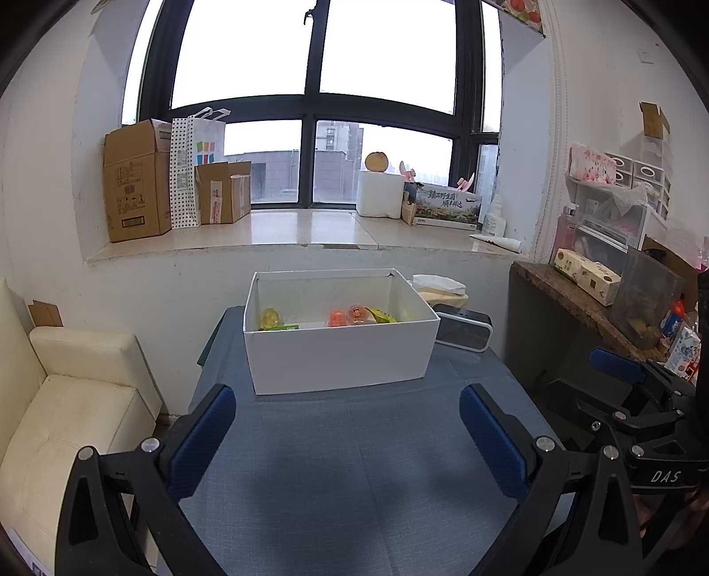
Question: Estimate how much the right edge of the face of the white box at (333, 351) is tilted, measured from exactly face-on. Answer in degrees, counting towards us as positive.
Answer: -13

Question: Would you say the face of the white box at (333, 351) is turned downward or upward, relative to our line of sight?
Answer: down

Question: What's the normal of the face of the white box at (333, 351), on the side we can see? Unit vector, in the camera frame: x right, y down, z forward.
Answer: (0.23, 0.44, -0.87)

